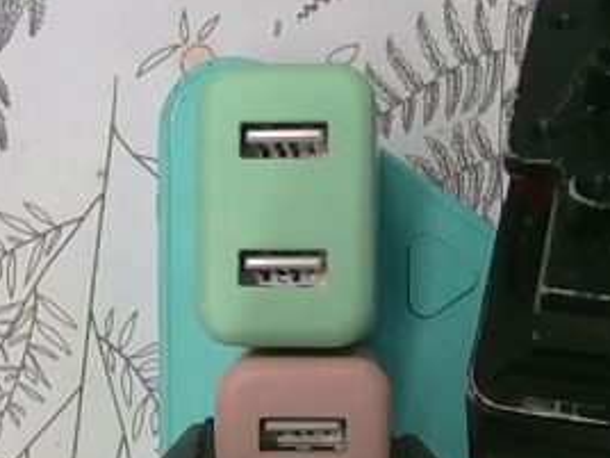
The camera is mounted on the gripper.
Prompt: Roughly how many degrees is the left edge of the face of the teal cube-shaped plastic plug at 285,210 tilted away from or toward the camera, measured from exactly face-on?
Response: 4° away

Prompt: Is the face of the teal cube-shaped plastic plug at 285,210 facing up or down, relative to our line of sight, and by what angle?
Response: 5° up

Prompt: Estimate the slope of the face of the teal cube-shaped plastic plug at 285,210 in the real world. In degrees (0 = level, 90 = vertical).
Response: 12°

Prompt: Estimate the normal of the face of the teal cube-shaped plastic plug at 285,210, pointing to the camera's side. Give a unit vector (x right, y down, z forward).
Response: [-0.05, -0.07, -1.00]

